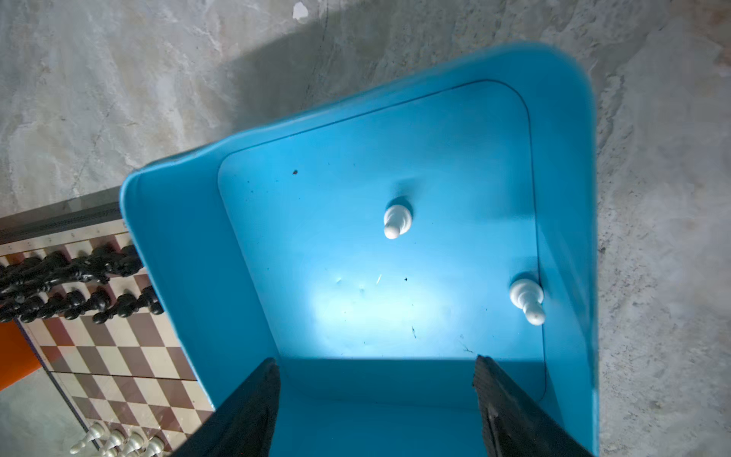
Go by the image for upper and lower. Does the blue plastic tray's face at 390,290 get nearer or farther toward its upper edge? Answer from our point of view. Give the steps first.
Normal (right, down, forward): [-0.27, 0.32, -0.91]
Result: Nearer

